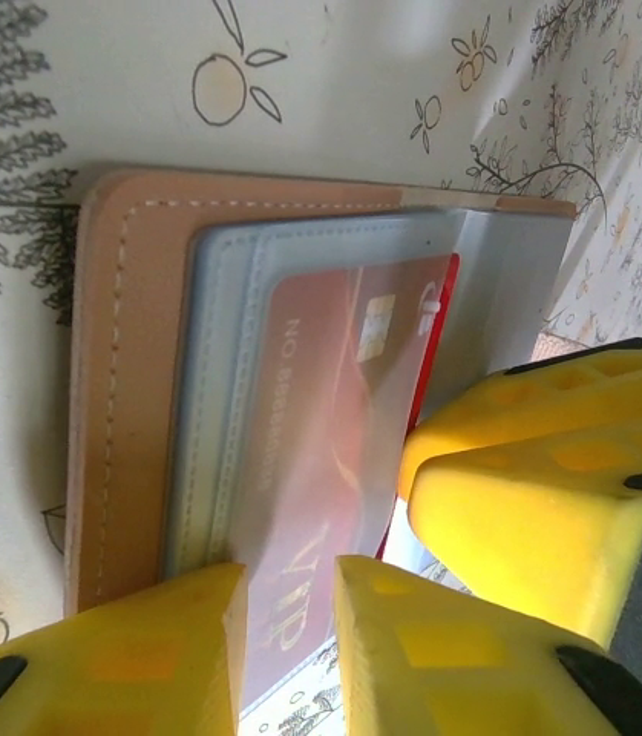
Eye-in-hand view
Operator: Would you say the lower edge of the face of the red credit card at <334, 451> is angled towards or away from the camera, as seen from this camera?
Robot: away
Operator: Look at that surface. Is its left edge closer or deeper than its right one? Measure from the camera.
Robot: closer
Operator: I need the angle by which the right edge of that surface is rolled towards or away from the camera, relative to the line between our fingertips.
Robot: 47° away
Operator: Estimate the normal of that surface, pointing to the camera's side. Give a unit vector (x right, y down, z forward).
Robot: [0.77, 0.35, -0.54]
